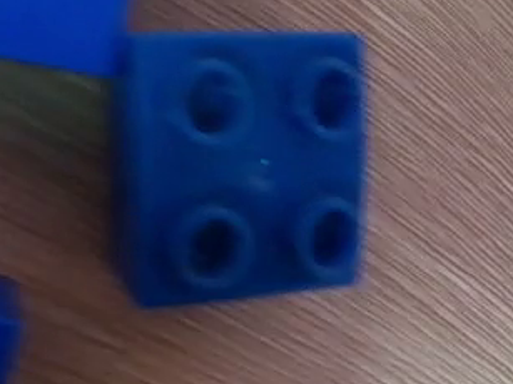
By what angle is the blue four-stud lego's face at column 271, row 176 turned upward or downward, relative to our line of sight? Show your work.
Normal (right, down, forward): (0.39, 0.12, -0.91)
Result: Down by 6 degrees

